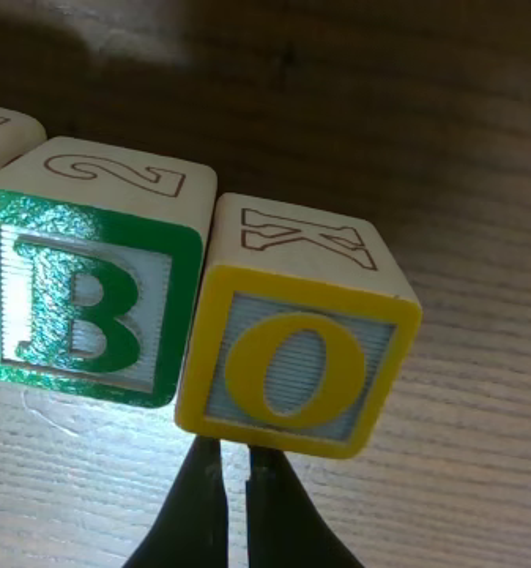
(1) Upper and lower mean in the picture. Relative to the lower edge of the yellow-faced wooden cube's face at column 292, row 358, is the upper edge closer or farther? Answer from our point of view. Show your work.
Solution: Normal (right, down, forward): [0.05, 0.43, -0.90]
Result: Closer.
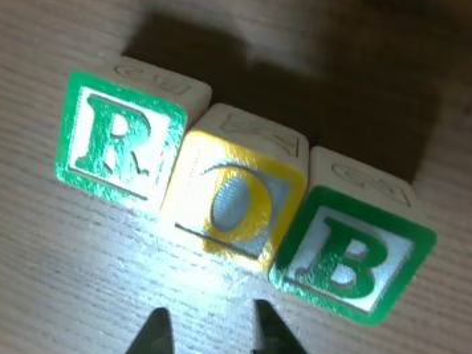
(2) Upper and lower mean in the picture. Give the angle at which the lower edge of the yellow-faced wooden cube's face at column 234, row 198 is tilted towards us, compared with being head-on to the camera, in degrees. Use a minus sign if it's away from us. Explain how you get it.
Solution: Normal (right, down, forward): [-0.15, 0.35, -0.92]
Result: -24
